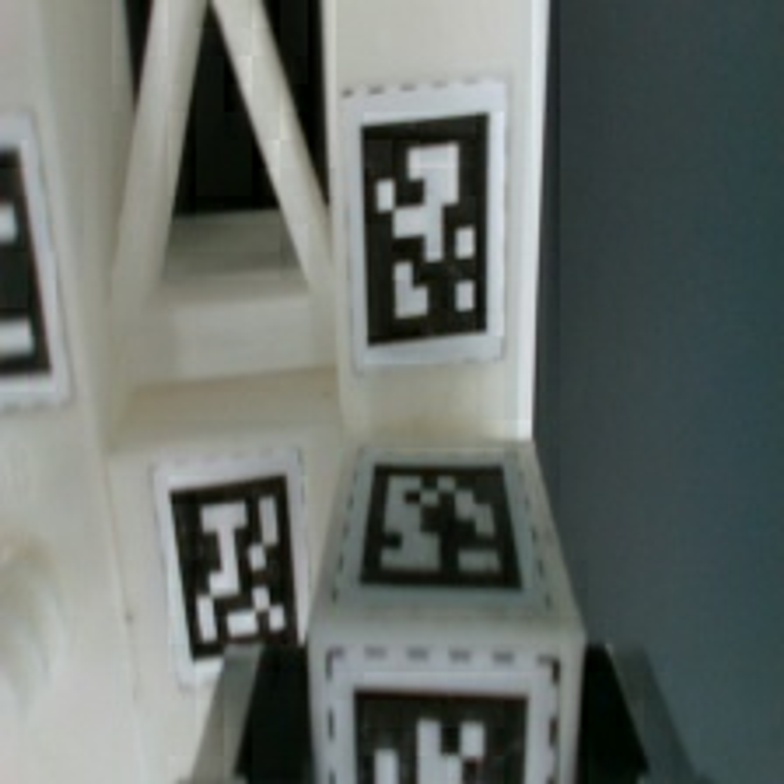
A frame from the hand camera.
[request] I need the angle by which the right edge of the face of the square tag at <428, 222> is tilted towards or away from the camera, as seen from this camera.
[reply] away by 6 deg
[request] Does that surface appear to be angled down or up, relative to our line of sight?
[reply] down
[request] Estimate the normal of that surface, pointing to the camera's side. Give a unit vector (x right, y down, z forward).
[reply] x=0.03, y=0.36, z=-0.93
